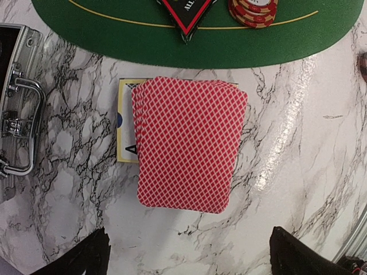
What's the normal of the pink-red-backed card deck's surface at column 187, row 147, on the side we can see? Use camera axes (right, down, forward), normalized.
[-0.04, 0.13, -0.99]
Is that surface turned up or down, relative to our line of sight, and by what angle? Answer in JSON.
{"direction": "down", "degrees": 10}
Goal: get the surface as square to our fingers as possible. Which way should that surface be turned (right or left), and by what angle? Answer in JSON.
{"turn": "right", "degrees": 1}
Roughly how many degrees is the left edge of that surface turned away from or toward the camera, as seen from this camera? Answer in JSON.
{"direction": "away", "degrees": 1}
